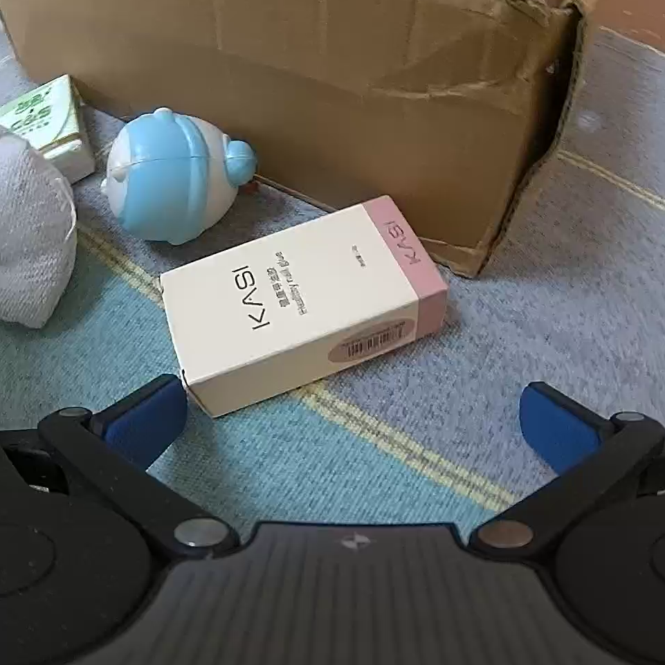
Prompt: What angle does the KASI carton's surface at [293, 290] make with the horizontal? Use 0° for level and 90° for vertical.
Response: 2 degrees.

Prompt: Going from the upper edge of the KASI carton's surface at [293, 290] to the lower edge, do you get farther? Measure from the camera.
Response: No.

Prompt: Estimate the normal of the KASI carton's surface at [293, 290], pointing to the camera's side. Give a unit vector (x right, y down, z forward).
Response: (-0.06, -0.45, -0.89)

